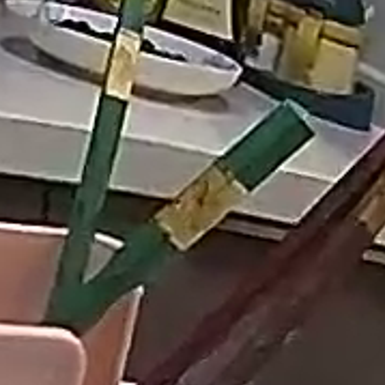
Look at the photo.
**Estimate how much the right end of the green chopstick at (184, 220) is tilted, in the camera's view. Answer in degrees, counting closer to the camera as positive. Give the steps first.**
Ends: right (305, 113); left (60, 328)
Axis, left to right (right, down, forward): [0.75, -0.65, -0.11]
Result: 8

